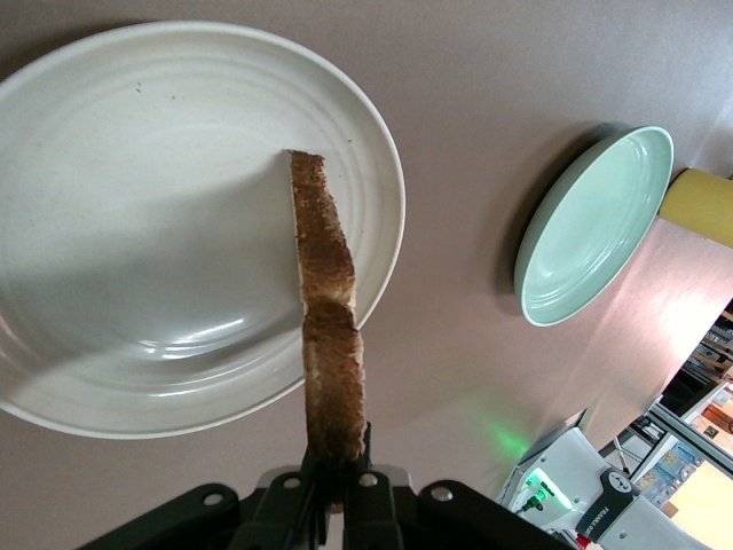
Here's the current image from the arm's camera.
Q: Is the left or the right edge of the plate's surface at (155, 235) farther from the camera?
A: the right edge
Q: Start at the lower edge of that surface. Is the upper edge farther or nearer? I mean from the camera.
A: nearer
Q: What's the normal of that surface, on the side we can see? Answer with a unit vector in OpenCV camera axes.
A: (0.57, 0.47, -0.68)
